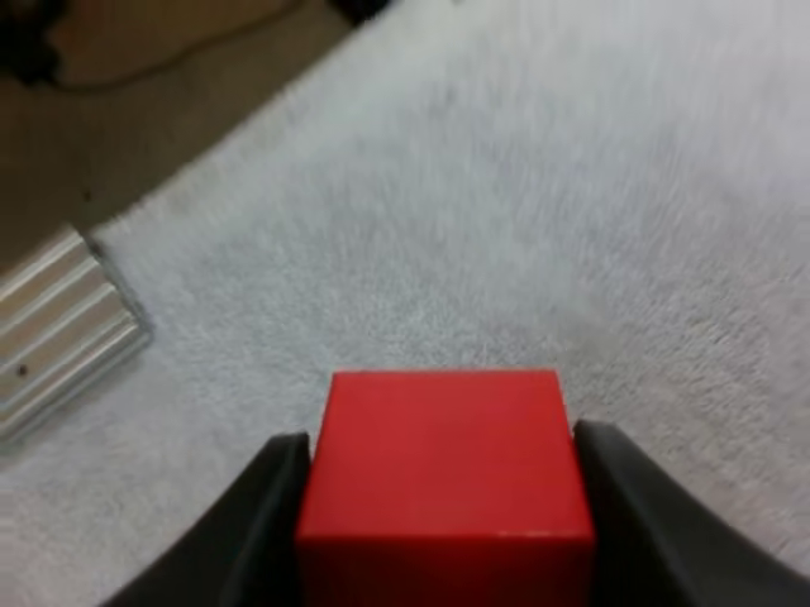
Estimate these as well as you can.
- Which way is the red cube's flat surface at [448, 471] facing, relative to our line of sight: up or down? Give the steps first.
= Normal (right, down, forward): x=-0.02, y=-0.90, z=-0.44
Result: Up.
